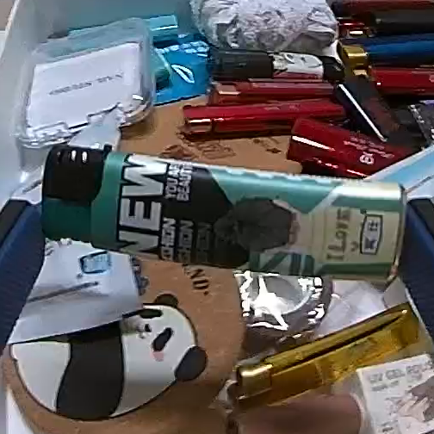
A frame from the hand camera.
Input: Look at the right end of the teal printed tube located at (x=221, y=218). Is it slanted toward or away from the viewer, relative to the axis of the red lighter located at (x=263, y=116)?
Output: toward
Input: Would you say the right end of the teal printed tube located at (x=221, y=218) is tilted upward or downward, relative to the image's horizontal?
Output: down
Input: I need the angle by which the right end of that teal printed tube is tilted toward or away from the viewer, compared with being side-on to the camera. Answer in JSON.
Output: {"direction": "toward", "degrees": 4}
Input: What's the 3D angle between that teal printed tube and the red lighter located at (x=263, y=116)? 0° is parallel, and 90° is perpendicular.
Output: 23 degrees
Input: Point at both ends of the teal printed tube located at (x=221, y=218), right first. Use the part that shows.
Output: (x=401, y=239) and (x=41, y=185)
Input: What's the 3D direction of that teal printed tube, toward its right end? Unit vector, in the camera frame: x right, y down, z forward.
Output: x=0.99, y=0.15, z=-0.06
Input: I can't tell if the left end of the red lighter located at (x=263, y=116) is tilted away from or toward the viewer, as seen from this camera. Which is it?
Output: toward
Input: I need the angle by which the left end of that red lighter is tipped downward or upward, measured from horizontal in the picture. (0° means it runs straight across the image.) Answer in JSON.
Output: {"direction": "down", "degrees": 7}
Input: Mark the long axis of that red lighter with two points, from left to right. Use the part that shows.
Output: (x=181, y=125) and (x=344, y=106)
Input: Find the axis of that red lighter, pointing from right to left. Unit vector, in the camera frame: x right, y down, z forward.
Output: x=-0.97, y=0.15, z=-0.21
